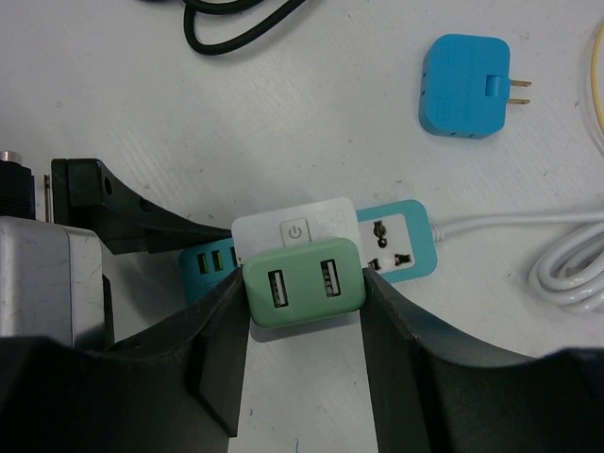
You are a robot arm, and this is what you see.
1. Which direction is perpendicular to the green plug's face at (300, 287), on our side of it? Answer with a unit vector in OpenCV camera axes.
x=0.02, y=-0.06, z=-1.00
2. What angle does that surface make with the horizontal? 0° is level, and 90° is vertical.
4 degrees
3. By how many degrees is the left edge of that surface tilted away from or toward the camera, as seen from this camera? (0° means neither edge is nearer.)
toward by 1 degree
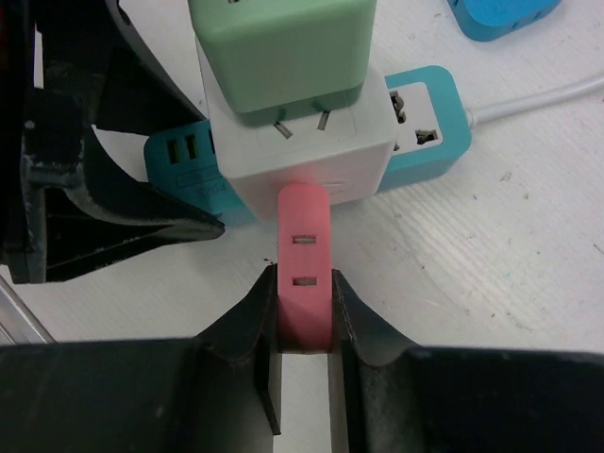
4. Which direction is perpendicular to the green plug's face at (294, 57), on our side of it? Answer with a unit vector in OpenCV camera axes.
x=0.20, y=0.93, z=-0.30
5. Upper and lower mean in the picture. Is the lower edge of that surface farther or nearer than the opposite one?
farther
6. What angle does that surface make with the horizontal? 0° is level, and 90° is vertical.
77 degrees
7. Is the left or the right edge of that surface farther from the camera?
right
